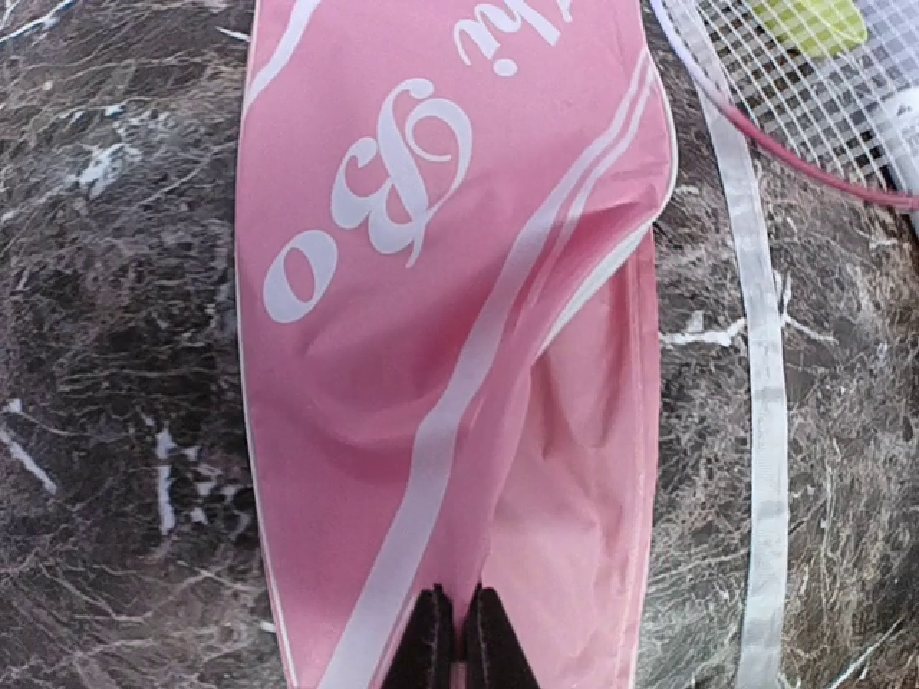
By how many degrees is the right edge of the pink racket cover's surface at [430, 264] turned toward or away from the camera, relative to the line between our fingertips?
8° away
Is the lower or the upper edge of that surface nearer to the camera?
Lower
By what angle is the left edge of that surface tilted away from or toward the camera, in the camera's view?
6° toward
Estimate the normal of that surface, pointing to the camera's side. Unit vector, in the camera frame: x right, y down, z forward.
x=0.15, y=-0.21, z=-0.96
